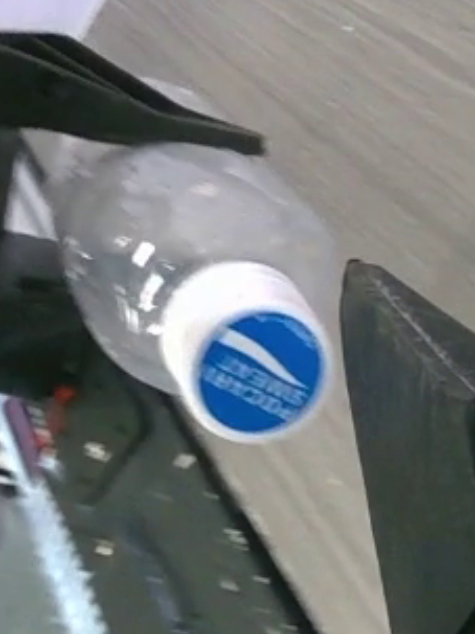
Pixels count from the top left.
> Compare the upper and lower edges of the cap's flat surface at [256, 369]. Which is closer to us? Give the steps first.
Normal (right, down, forward): (0.18, 0.31, -0.93)
Result: The upper edge
